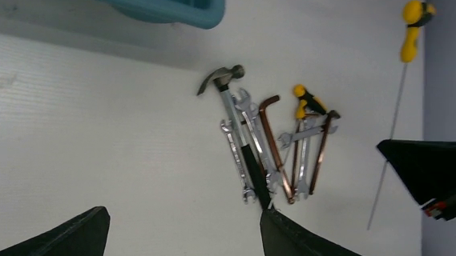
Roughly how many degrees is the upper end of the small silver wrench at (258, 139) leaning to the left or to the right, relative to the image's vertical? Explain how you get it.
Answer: Ends: upper (239, 88); lower (277, 190)
Result: To the left by 20°.
